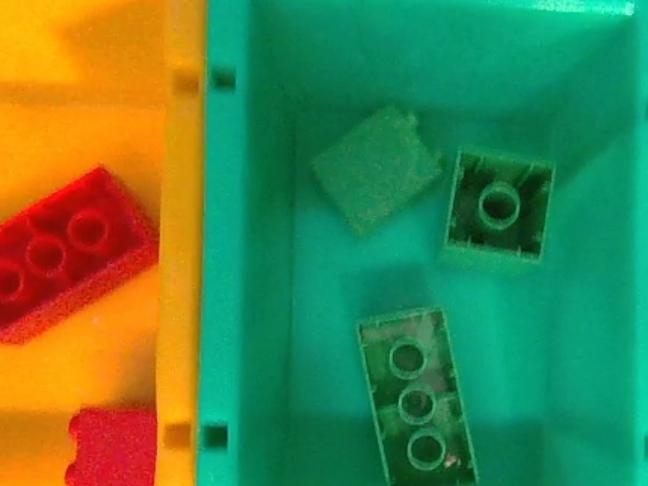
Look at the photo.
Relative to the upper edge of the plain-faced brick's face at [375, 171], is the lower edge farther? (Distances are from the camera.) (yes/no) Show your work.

Normal (right, down, forward): (-0.11, -0.20, -0.97)
Result: No

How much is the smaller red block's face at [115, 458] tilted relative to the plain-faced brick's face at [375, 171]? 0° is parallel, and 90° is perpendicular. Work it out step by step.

Normal (right, down, forward): (-0.13, -0.20, -0.97)
Other normal: (-0.11, -0.20, -0.97)
Result: 1°

